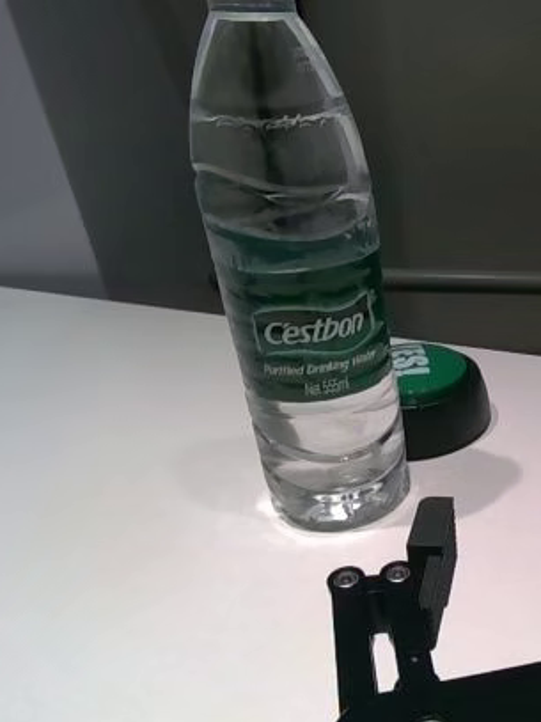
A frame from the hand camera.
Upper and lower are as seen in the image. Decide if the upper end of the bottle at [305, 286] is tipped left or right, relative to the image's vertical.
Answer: left
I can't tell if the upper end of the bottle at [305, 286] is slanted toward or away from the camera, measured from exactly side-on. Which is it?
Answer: toward the camera
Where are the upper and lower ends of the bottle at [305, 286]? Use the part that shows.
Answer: [251, 0] and [352, 527]
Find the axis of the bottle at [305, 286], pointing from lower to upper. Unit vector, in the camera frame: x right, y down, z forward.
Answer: x=-0.18, y=-0.91, z=-0.36
